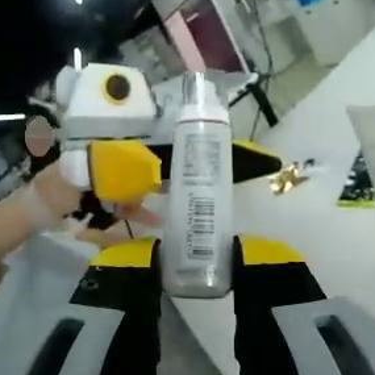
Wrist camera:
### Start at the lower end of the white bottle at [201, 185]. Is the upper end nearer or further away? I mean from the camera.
Further away

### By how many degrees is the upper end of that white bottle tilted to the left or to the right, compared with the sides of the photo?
2 deg right

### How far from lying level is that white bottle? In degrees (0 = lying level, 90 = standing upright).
32 deg

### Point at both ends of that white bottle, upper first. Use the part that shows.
[204, 72] and [197, 298]

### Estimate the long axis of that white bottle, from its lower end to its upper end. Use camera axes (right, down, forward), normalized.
(0.05, -0.94, 0.33)

